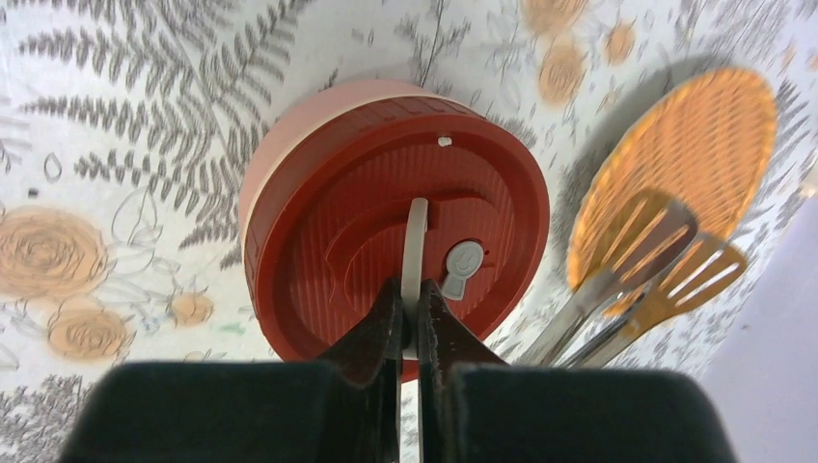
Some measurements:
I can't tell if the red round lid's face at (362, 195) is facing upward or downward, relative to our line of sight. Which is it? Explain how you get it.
Normal (right, down, forward): (0.42, 0.42, -0.81)
Result: down
